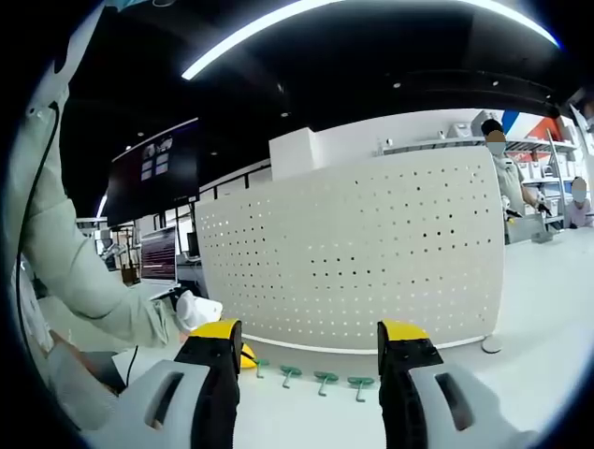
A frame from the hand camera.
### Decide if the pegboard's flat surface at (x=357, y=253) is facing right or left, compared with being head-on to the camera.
Left

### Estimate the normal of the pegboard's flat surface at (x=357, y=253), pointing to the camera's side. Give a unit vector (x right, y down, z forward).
[-0.44, 0.04, -0.90]

